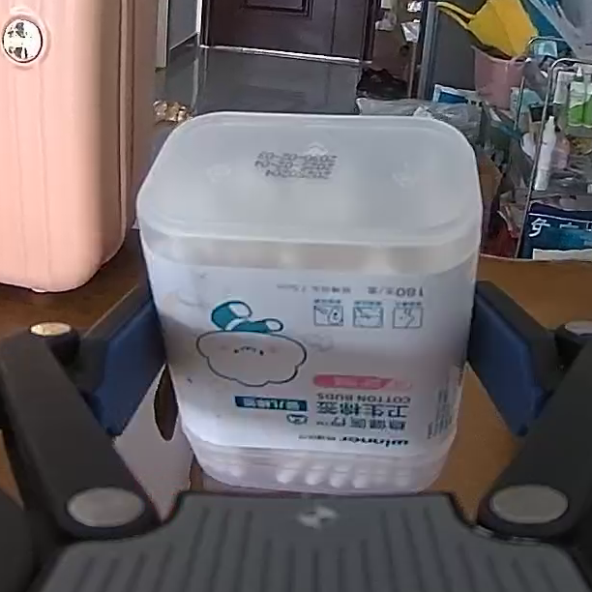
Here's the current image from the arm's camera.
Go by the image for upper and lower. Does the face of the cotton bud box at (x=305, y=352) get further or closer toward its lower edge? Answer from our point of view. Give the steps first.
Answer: Normal (right, down, forward): [-0.14, 0.60, -0.79]
Result: Further.
